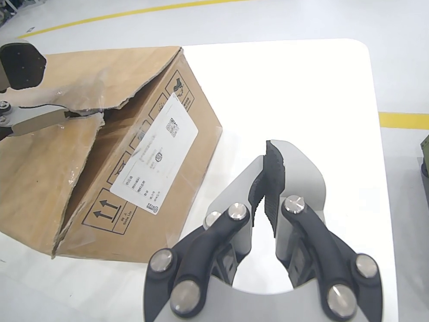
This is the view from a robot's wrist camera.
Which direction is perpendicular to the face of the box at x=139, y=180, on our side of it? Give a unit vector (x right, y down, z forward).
x=0.88, y=0.15, z=-0.45
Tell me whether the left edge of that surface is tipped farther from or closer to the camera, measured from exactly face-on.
Closer to the camera
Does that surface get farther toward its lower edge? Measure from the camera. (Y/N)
Y
